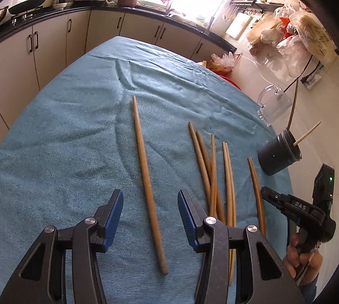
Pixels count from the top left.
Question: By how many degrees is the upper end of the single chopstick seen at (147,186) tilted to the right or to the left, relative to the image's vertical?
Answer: To the left by 10°.

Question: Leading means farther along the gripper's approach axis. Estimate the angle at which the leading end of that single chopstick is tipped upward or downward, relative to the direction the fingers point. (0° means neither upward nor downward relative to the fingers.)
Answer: Upward by 50°.

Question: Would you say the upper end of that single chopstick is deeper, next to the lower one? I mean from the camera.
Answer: Yes.

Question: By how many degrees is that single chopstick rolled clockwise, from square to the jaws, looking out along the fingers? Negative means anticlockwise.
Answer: -13

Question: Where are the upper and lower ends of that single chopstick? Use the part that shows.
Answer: (133,96) and (164,275)

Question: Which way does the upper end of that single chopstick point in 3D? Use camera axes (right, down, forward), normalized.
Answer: (-0.22, -0.89, 0.41)

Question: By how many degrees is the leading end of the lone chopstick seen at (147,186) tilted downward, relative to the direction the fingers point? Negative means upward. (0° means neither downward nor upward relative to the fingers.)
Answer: -50

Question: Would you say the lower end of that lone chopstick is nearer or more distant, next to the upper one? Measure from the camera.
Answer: Nearer.

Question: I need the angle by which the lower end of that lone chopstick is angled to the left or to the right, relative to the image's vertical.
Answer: To the right by 10°.

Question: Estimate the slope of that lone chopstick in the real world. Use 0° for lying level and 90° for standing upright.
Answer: 1°.

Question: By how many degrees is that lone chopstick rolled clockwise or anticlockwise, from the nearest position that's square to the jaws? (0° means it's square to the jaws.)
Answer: Anticlockwise by 13°.

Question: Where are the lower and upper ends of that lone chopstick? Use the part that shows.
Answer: (164,275) and (133,96)

